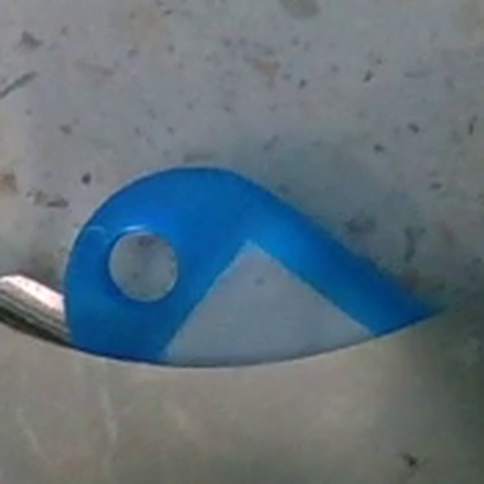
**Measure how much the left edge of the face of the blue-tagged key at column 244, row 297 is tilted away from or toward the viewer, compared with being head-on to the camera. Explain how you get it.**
Normal (right, down, forward): x=-0.13, y=0.16, z=-0.98
Result: 8° away from the viewer.

